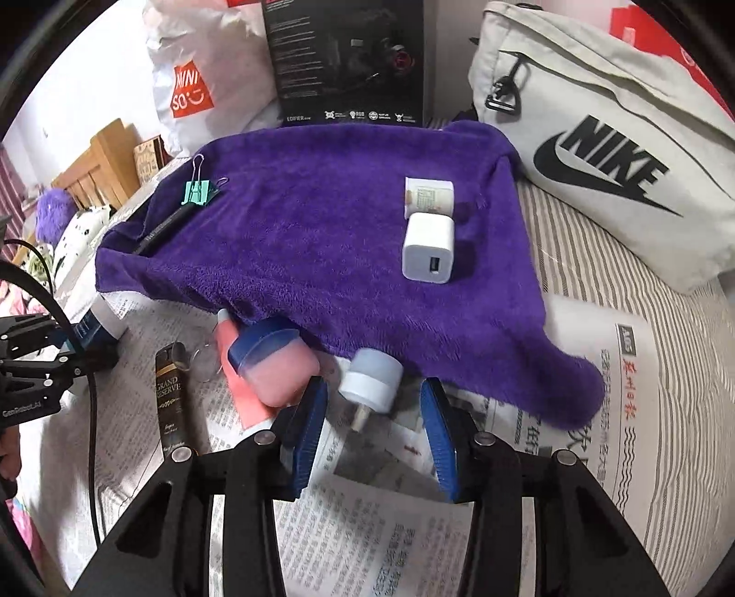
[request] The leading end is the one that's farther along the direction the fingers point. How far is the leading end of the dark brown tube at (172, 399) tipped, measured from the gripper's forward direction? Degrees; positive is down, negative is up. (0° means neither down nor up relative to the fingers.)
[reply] -37
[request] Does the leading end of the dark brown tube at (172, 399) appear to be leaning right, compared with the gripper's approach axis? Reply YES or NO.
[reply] NO
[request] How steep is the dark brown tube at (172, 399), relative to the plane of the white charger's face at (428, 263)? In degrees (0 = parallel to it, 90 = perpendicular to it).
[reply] 51 degrees
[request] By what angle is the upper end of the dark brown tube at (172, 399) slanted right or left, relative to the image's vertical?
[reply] 4 degrees left
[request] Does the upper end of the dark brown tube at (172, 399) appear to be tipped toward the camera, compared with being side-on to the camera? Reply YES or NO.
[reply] NO
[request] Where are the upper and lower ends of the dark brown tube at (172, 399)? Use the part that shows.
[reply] (170, 340) and (179, 457)
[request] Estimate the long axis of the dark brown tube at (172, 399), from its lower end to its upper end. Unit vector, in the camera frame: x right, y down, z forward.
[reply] x=-0.41, y=-0.69, z=0.60
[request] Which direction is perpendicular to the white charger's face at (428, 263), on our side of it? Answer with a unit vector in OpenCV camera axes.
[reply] x=-0.26, y=0.71, z=-0.65
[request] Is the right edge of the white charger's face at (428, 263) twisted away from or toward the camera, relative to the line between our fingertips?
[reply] toward
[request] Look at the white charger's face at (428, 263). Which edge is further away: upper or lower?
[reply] lower
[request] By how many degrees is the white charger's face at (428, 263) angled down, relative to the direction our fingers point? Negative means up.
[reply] 36
